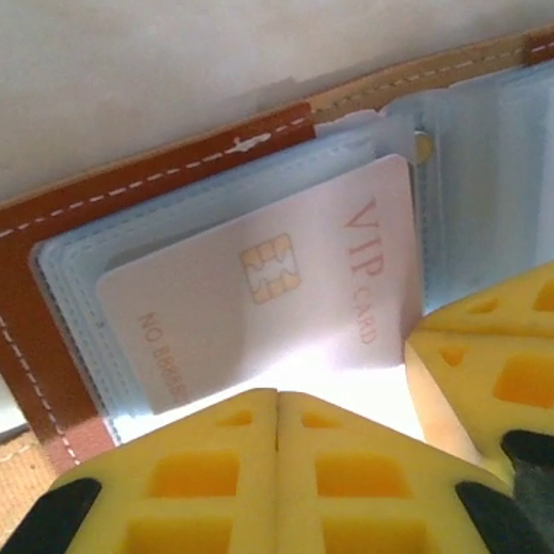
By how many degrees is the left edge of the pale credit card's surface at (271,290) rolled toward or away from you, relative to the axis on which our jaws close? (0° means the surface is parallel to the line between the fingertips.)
toward by 25 degrees

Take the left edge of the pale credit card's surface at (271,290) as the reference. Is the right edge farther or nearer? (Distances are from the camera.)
farther

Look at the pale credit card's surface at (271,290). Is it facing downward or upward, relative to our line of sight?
down

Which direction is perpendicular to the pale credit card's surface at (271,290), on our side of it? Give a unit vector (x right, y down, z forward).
x=0.43, y=0.44, z=-0.79

